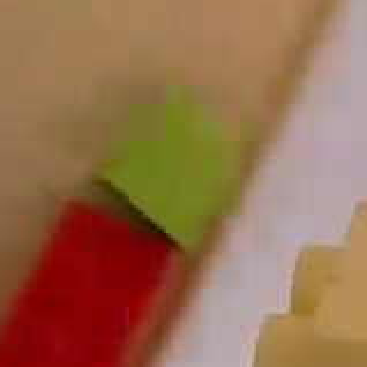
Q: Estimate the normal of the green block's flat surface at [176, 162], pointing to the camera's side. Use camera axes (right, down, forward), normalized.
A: x=0.10, y=-0.08, z=-0.99
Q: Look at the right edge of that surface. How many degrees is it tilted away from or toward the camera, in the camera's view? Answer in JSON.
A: {"direction": "away", "degrees": 5}
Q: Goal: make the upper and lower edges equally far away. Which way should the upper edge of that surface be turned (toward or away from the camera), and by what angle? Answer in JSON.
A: {"turn": "toward", "degrees": 6}
